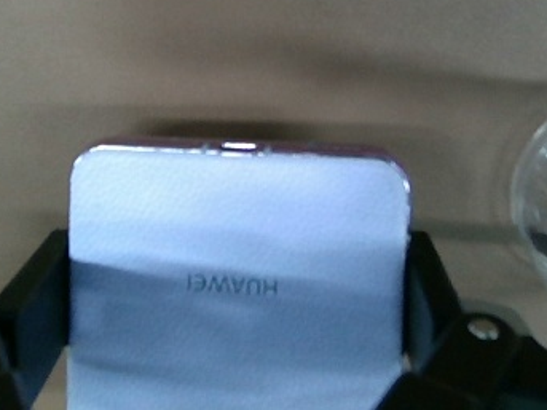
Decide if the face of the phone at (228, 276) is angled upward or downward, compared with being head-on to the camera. down
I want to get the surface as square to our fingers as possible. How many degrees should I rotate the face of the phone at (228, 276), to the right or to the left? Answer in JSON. {"turn": "right", "degrees": 3}
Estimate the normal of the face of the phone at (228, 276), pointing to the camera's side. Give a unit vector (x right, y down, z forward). (-0.07, 0.30, -0.95)
